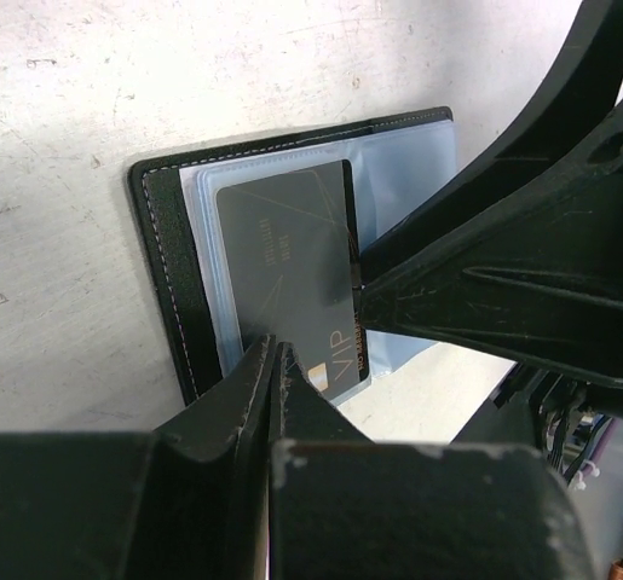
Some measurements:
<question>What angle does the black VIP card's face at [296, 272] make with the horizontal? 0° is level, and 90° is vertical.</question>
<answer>5°</answer>
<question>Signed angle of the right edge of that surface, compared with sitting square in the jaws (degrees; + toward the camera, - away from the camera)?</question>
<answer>-39</answer>
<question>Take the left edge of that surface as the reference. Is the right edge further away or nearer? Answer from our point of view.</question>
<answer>further away</answer>
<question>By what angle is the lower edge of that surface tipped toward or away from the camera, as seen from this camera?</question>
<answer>10° away from the camera</answer>
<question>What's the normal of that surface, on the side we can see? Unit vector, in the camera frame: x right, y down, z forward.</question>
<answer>(0.65, 0.17, -0.74)</answer>
